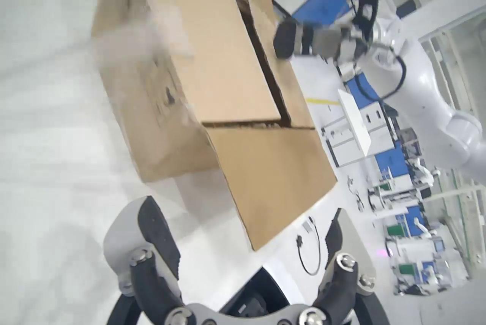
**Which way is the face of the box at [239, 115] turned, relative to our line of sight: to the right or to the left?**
To the right.

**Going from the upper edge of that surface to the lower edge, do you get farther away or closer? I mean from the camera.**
Closer.

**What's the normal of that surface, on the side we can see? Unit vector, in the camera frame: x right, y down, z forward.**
x=0.67, y=-0.33, z=-0.66

